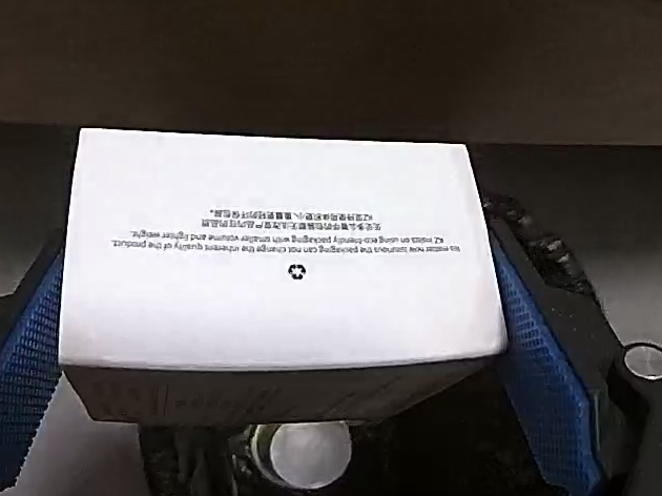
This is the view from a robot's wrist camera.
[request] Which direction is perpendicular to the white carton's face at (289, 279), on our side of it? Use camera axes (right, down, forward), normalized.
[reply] x=0.25, y=-0.33, z=-0.91
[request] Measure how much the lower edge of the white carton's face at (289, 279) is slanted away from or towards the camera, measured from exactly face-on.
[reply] Towards by 17°.
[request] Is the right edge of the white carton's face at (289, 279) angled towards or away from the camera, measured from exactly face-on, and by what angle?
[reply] Away by 12°.
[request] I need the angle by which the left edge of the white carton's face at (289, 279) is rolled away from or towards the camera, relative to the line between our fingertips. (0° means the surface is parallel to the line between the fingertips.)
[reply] Towards by 9°.
